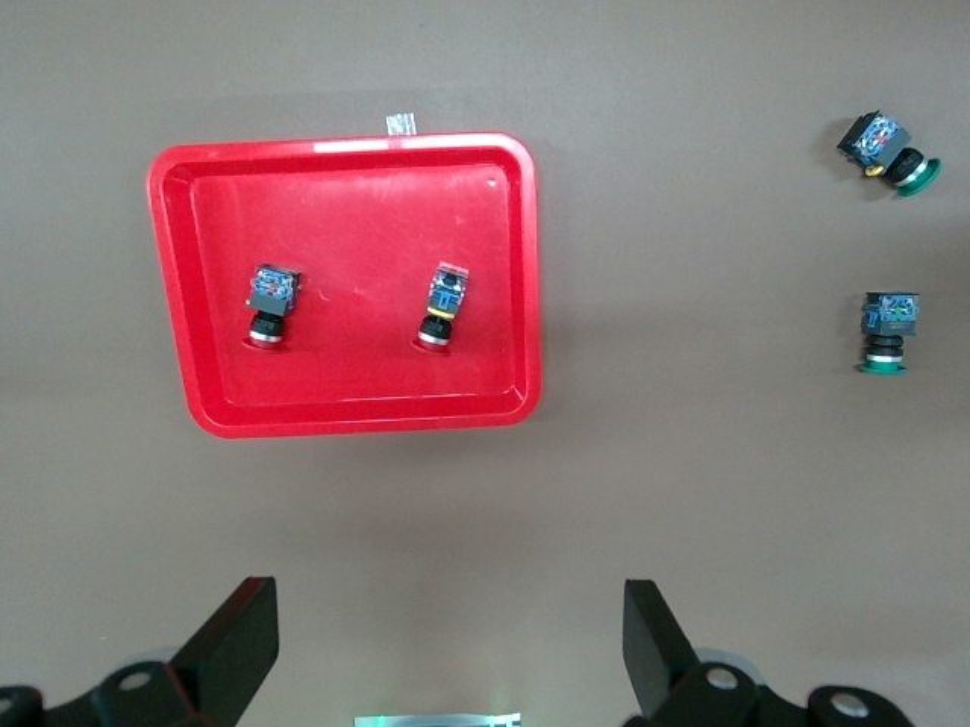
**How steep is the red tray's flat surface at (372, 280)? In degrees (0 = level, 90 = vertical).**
0 degrees

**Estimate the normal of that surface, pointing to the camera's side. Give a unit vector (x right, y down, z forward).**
x=0.03, y=0.25, z=-0.97

